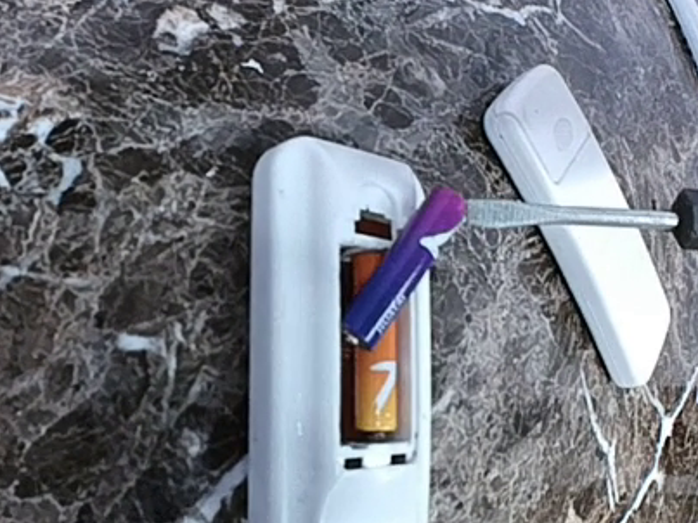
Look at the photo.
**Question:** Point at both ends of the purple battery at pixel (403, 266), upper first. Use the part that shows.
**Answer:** (453, 191) and (352, 341)

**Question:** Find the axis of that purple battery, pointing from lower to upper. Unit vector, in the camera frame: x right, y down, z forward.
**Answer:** (0.56, -0.79, 0.23)

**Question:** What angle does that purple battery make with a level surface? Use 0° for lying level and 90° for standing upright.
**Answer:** 18°

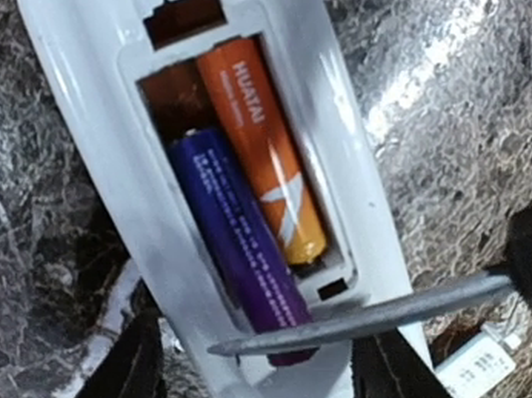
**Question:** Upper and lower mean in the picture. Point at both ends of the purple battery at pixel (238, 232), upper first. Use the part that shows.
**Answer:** (194, 130) and (285, 332)

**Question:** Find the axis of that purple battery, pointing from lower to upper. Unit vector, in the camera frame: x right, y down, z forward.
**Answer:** (-0.39, -0.91, -0.14)

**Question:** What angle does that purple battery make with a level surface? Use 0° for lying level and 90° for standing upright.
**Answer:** 16°

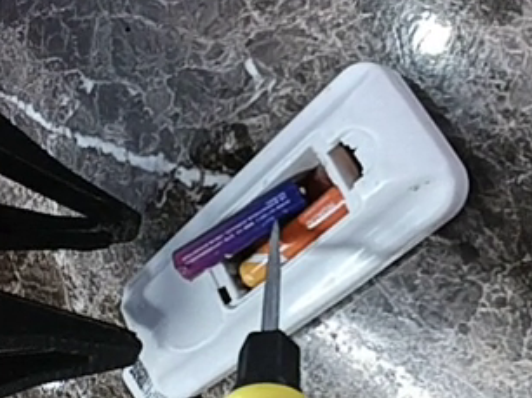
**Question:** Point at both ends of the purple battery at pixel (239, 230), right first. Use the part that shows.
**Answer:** (301, 191) and (177, 270)

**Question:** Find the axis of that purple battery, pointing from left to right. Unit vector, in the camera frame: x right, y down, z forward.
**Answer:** (0.80, -0.52, -0.29)

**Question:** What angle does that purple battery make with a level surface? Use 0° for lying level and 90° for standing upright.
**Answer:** 15°

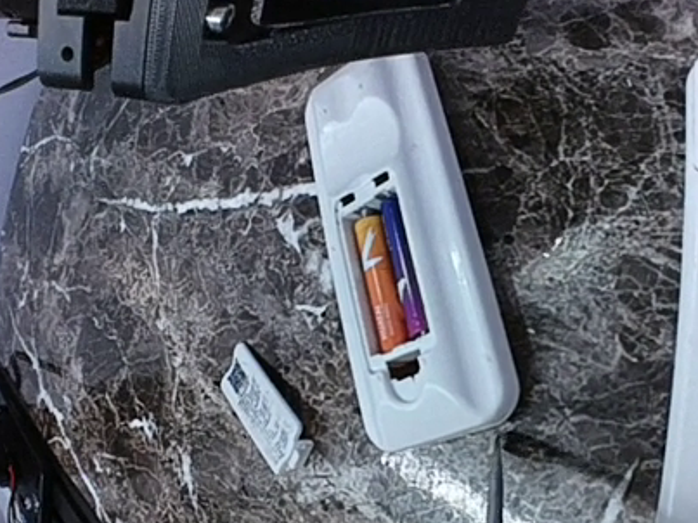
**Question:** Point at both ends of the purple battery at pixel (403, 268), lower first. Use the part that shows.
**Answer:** (420, 337) and (387, 199)

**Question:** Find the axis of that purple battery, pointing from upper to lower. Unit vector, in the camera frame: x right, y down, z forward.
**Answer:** (0.21, 0.93, -0.32)

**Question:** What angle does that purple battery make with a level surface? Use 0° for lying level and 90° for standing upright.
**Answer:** 4°

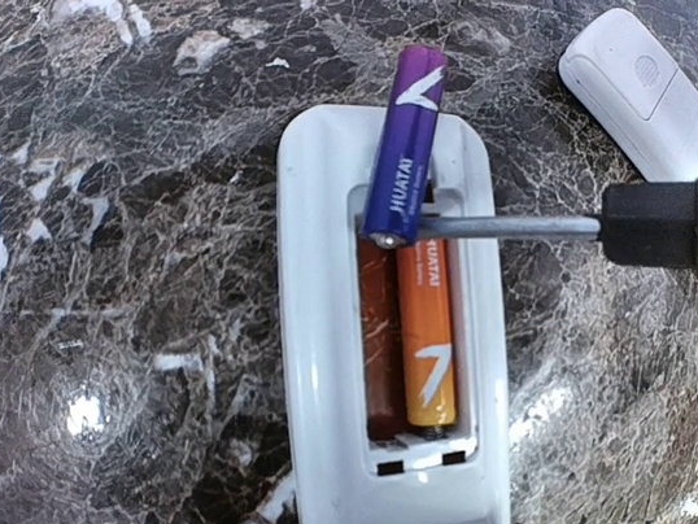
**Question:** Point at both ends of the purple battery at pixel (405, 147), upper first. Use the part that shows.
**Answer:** (425, 46) and (384, 247)

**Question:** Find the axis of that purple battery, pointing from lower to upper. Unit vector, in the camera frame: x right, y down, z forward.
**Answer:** (0.20, -0.96, 0.22)

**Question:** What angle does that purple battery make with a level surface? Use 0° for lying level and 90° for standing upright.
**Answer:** 1°

